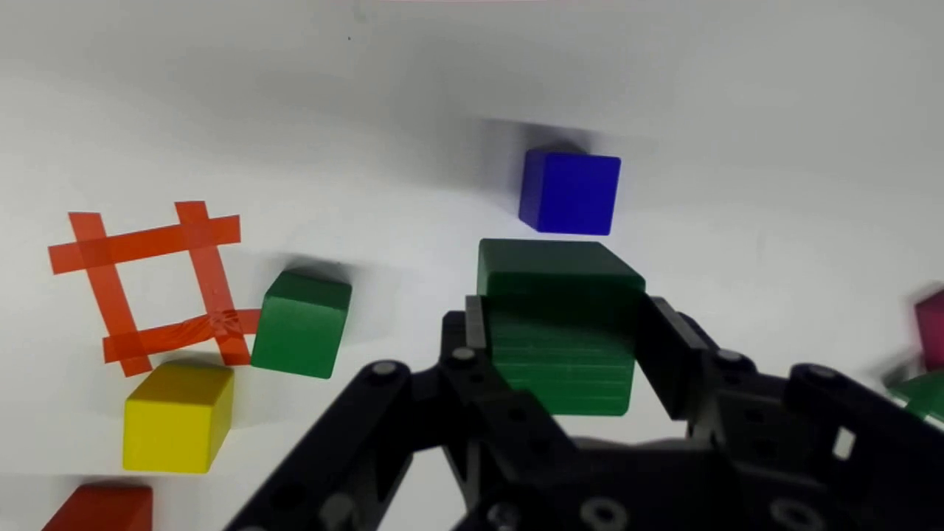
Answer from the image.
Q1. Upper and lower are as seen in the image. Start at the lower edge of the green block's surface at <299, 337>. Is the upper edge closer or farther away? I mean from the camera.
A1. closer

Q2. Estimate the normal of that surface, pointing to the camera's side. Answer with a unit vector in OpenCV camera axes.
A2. x=0.16, y=0.25, z=-0.96

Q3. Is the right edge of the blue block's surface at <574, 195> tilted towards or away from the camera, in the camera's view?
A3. away

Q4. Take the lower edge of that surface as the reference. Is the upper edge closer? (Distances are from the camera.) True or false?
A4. true

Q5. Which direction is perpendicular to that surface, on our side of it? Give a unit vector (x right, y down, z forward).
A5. x=0.12, y=0.26, z=-0.96

